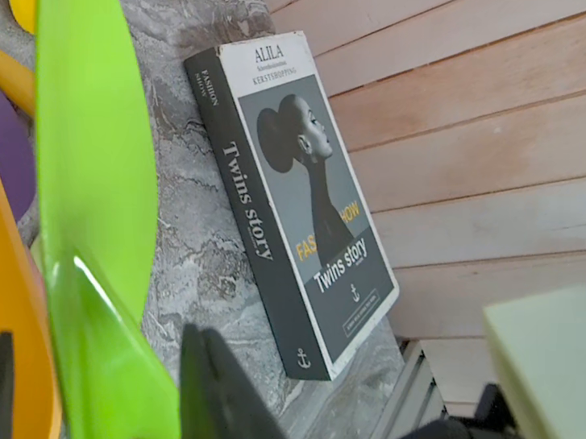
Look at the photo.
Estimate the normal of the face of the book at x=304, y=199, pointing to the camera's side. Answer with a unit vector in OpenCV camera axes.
[0.84, -0.16, -0.53]

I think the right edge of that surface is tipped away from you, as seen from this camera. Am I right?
yep

